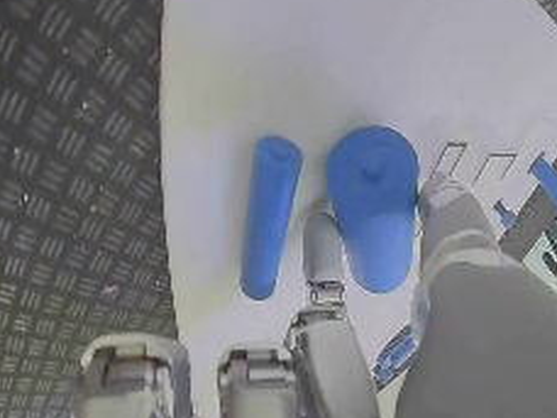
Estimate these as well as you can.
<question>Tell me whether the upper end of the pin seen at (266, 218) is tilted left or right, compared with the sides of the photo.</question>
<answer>right</answer>
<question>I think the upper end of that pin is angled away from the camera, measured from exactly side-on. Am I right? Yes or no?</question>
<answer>no</answer>
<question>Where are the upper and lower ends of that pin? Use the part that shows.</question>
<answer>(279, 136) and (256, 300)</answer>
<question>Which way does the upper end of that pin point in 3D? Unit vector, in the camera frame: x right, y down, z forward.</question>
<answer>(0.16, -0.80, -0.58)</answer>
